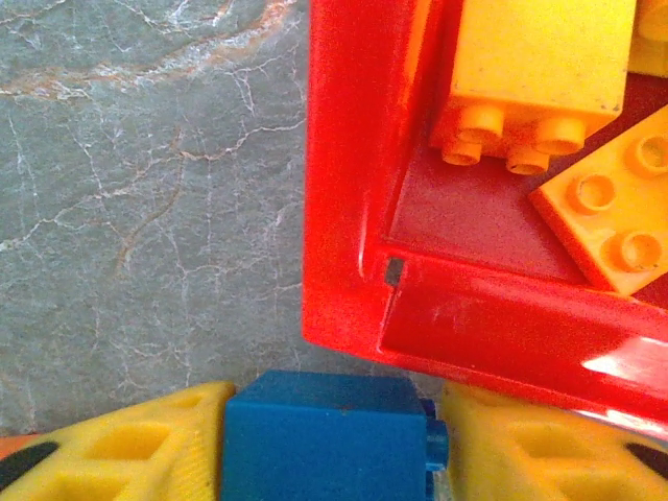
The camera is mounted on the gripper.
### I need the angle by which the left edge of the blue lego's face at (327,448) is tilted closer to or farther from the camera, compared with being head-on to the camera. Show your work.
Normal (right, down, forward): [-0.06, -0.13, -0.99]
Result: Farther from the camera by 5°.

